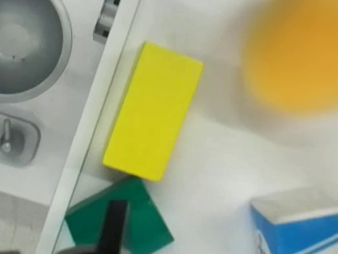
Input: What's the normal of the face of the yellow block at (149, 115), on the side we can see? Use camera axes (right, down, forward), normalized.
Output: [0.19, 0.01, -0.98]
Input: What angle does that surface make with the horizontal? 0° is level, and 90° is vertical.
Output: 3°.
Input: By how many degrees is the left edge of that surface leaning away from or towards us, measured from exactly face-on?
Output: Towards by 9°.
